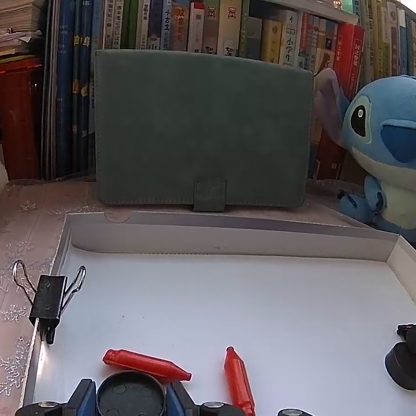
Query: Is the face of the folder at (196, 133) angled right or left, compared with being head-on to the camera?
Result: right
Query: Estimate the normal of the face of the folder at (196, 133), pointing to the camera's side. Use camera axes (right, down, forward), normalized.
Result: (0.27, 0.24, -0.93)
